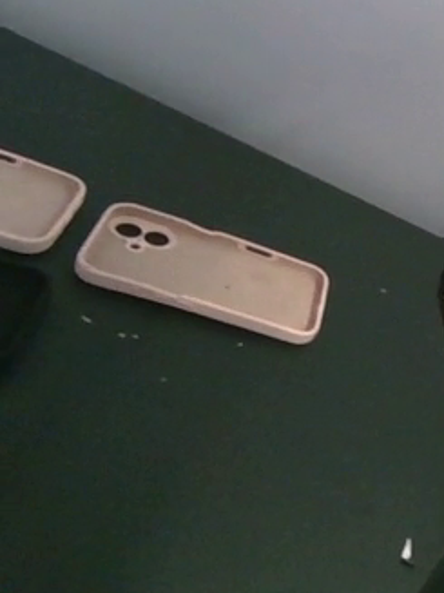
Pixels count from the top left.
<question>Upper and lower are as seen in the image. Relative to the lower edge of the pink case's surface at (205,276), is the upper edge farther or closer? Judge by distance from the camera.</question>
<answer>farther</answer>
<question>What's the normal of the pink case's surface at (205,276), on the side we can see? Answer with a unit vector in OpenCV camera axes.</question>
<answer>x=0.26, y=-0.69, z=-0.68</answer>
